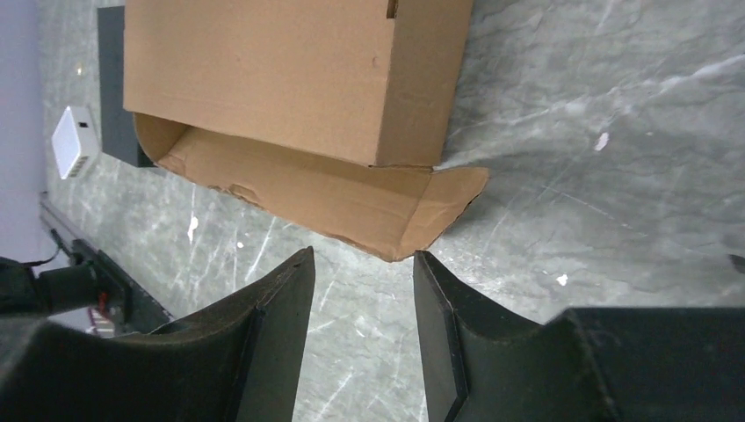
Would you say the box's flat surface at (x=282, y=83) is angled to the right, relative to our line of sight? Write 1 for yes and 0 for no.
0
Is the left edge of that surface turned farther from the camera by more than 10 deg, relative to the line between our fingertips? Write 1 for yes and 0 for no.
1
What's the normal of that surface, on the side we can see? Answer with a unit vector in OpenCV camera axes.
(-0.59, 0.07, -0.81)
